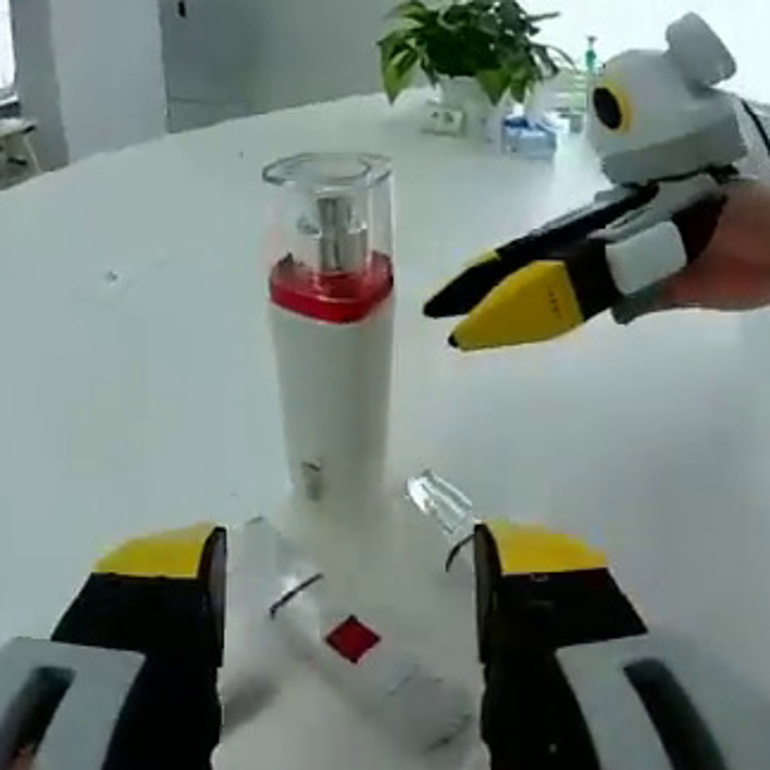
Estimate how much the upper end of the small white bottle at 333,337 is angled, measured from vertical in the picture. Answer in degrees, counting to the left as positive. 2
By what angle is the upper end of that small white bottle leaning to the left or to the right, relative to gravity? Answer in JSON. {"direction": "none", "degrees": 0}
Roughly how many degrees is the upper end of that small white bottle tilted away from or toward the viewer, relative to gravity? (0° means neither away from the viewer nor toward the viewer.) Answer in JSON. {"direction": "away", "degrees": 5}
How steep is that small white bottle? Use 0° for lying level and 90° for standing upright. 85°
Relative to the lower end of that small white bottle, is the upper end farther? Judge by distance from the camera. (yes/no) no
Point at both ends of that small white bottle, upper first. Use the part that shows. 327,153 and 340,520
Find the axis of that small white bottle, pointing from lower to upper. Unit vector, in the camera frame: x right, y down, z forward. x=0.02, y=-0.82, z=-0.58
